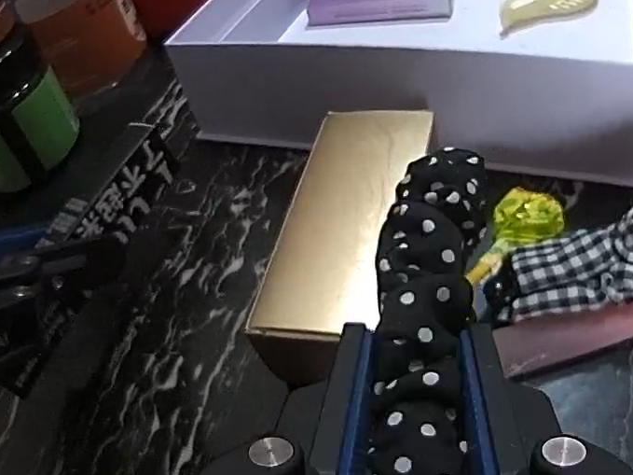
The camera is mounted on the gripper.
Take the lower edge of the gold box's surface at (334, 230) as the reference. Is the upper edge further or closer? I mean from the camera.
Further
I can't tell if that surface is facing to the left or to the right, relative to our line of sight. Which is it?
Left
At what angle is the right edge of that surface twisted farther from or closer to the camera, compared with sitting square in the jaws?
9° closer
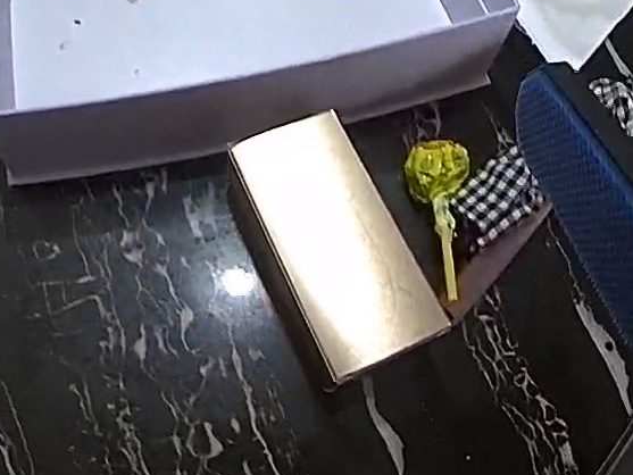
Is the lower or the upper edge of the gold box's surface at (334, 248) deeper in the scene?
Upper
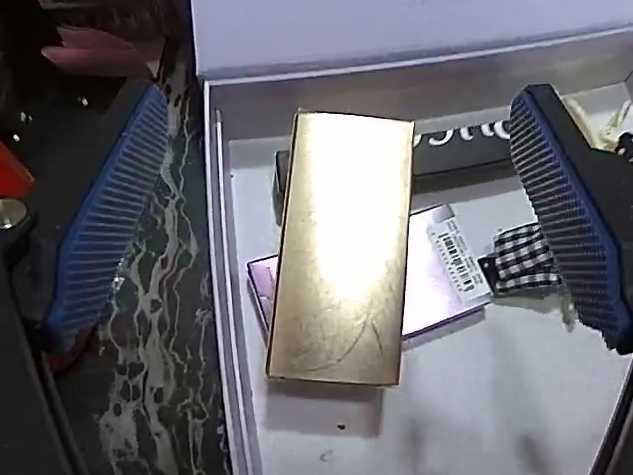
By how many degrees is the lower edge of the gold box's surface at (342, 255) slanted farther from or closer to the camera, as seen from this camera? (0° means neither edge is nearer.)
6° closer
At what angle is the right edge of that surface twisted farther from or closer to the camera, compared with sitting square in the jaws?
3° farther
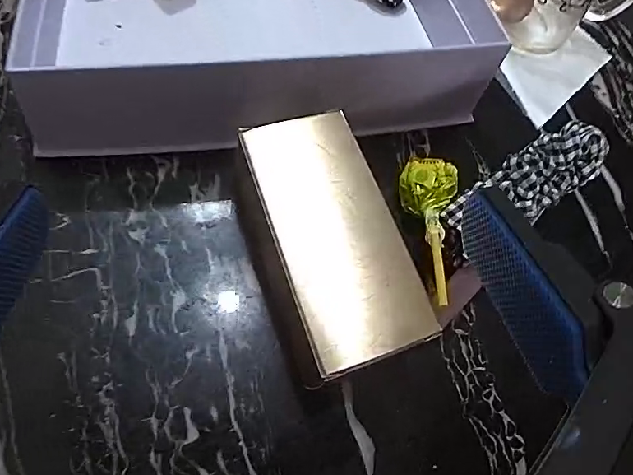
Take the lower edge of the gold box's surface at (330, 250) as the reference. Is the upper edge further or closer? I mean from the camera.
Further
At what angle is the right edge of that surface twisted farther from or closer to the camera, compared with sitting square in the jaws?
2° farther
